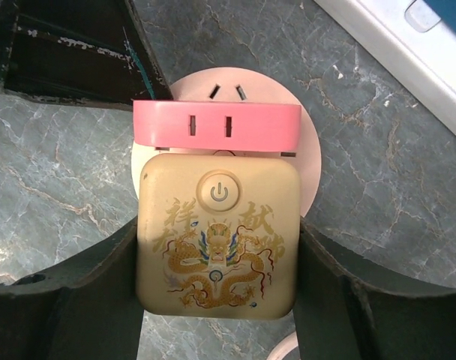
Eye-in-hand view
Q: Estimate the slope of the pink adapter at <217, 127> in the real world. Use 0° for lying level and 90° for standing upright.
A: 4°
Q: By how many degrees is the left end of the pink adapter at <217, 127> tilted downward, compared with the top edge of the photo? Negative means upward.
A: -1
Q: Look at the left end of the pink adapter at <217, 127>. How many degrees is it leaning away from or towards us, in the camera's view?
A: away from us by 11°
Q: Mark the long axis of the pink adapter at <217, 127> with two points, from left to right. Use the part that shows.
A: <134, 125> and <300, 129>
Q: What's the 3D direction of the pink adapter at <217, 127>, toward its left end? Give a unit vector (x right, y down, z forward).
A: x=-0.99, y=-0.05, z=0.14
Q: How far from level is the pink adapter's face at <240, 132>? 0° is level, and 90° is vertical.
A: 3°
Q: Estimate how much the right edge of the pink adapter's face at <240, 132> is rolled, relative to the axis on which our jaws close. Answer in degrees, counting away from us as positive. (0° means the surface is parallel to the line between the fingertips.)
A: -8
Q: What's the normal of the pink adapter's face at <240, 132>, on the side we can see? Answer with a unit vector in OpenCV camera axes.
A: x=-0.13, y=0.03, z=-0.99
